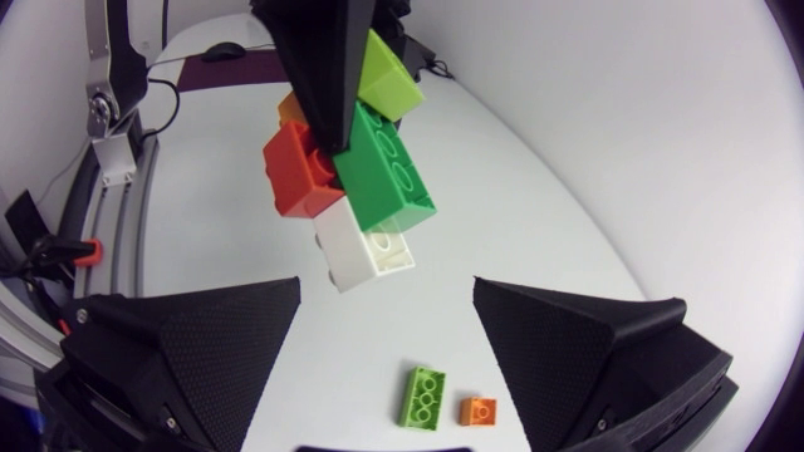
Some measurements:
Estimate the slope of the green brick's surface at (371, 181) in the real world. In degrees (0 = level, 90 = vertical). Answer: 54 degrees
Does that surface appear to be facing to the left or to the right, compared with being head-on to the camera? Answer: left
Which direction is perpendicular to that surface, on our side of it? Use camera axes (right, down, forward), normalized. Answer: [-0.35, -0.06, -0.93]
